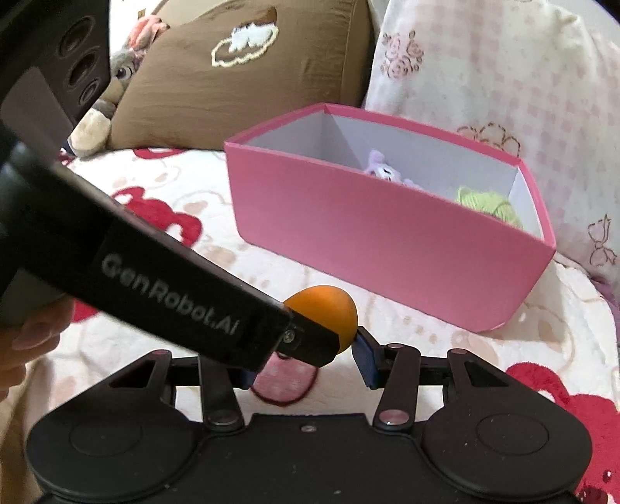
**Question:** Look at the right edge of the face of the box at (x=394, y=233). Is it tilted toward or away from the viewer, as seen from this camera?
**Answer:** toward

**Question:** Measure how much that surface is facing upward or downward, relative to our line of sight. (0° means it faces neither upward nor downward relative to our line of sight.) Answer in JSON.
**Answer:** {"direction": "down", "degrees": 33}

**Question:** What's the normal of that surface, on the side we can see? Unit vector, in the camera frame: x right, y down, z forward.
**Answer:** x=-0.49, y=0.57, z=-0.66

